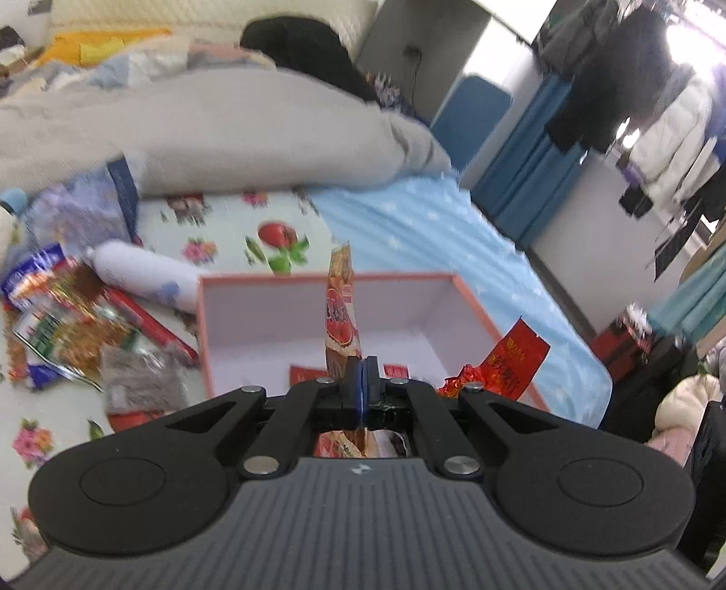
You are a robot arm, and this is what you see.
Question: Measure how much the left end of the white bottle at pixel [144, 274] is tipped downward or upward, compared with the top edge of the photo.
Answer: 20° up

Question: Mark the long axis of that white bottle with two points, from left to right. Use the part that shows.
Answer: [88, 253] and [201, 294]

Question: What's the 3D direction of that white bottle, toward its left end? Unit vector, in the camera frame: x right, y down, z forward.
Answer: [-0.93, -0.30, -0.24]

